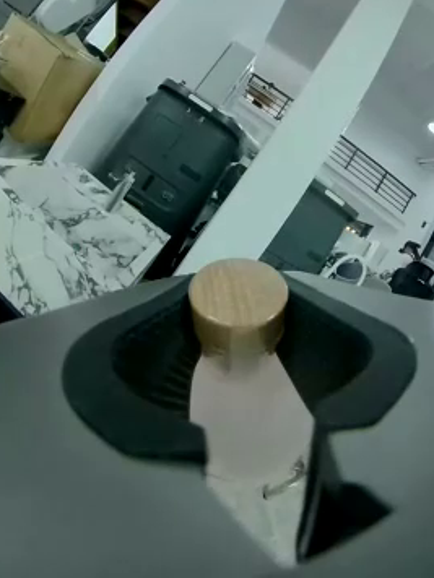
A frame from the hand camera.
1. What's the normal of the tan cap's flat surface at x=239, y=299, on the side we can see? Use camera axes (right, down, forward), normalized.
x=-0.05, y=-0.46, z=-0.89
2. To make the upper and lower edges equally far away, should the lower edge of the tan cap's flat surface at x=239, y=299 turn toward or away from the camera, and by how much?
Turn it away from the camera by 25 degrees.
